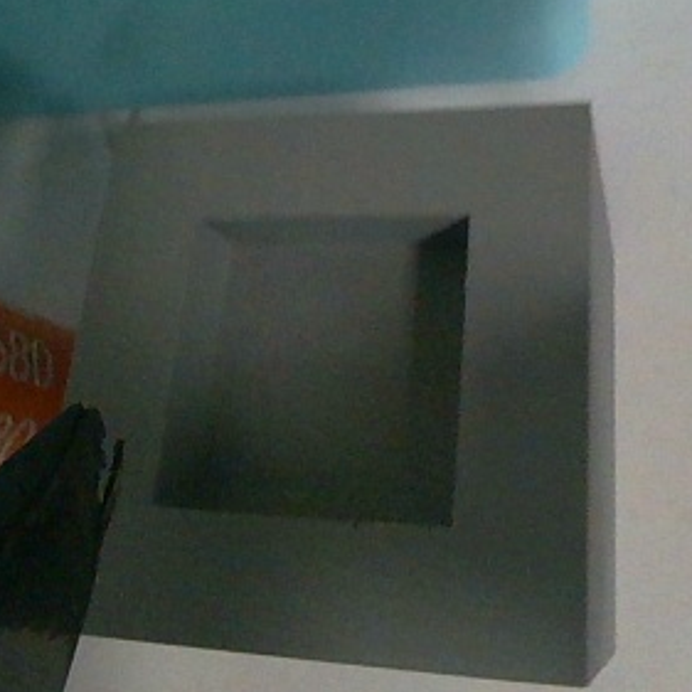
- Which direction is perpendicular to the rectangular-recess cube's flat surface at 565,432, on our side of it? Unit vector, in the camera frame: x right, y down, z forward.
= x=-0.30, y=-0.27, z=-0.91
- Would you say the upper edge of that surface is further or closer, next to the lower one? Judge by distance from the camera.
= further
